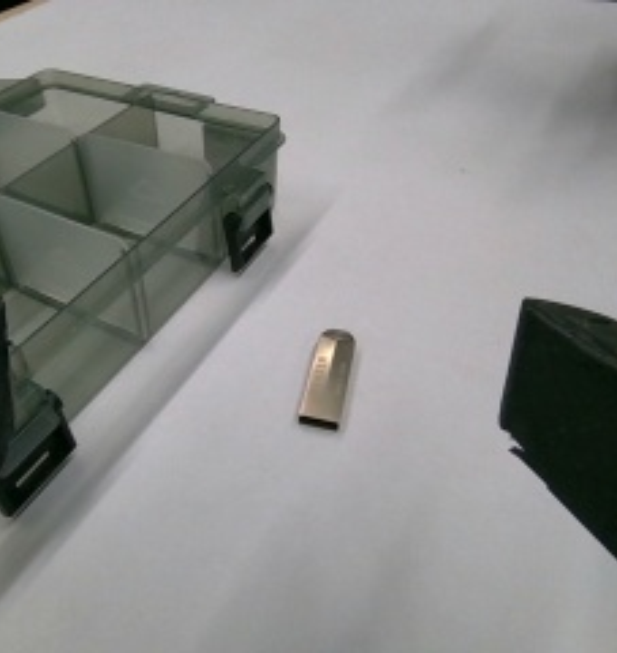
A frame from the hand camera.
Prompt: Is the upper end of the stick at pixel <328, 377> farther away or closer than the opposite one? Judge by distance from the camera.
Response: farther away

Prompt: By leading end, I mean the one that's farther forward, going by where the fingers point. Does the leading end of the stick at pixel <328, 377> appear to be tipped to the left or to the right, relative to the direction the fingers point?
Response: right

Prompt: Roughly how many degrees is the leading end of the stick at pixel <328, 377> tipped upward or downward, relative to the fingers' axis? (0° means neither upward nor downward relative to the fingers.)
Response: 29 degrees up

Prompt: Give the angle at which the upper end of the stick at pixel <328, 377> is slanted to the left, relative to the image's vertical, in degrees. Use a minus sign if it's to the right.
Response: -11

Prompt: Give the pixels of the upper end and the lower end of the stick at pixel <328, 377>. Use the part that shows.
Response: <338, 329> and <319, 426>

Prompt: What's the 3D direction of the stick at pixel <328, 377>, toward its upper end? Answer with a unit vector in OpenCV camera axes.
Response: [0.17, -0.70, 0.70]

